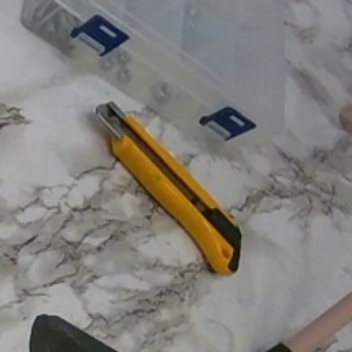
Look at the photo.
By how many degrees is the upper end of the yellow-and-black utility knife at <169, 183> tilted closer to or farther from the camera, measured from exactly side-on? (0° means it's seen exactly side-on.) Closer to the camera by 22 degrees
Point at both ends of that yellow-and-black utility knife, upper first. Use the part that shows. <98, 107> and <244, 265>
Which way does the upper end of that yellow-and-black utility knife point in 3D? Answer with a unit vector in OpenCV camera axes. x=-0.60, y=-0.71, z=-0.37
